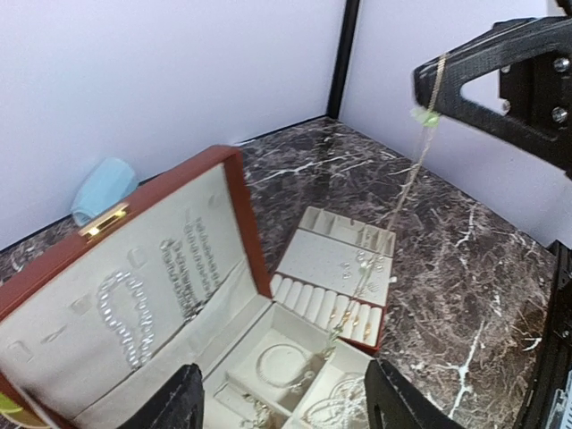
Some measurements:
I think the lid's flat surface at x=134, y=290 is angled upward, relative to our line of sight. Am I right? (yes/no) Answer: No
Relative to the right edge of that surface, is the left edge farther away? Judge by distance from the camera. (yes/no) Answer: No
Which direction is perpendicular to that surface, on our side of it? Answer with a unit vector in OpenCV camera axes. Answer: x=0.83, y=0.22, z=-0.51
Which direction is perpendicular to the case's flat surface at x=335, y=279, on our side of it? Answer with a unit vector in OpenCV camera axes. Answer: x=0.10, y=-0.75, z=-0.66
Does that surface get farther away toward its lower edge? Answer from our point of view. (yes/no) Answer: No
